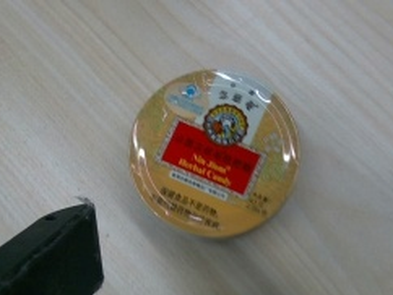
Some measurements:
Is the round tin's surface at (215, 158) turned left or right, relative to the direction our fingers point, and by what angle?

0°

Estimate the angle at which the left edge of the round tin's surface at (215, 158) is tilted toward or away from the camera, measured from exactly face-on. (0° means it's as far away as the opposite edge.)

away from the camera by 3°

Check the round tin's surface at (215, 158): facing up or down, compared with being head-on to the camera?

up

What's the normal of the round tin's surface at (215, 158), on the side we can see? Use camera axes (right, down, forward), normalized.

x=-0.11, y=-0.25, z=-0.96

